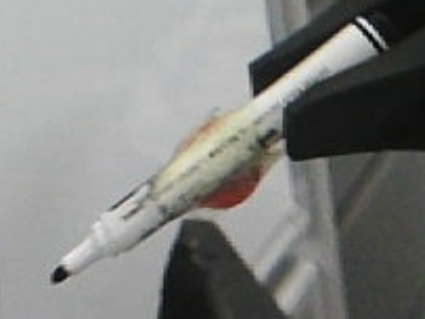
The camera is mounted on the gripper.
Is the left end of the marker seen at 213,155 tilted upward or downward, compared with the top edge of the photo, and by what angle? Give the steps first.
Ends: left 54,284; right 373,26
Result: 39° downward

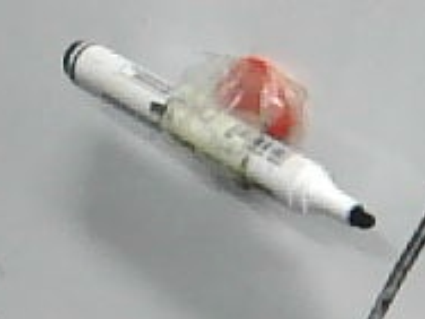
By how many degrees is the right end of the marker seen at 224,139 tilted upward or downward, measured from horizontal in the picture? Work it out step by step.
Ends: right 372,225; left 68,47
Result: 30° downward

